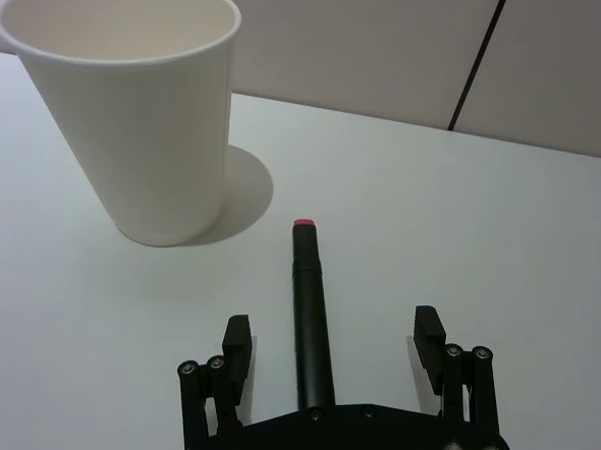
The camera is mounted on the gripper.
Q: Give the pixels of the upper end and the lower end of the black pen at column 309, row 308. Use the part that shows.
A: column 301, row 219 and column 317, row 407
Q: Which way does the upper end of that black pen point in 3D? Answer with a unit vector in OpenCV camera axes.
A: (-0.06, -0.76, 0.65)
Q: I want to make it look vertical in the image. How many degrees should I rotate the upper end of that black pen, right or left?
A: Turn it right by 5°
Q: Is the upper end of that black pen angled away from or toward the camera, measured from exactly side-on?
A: Away from the camera
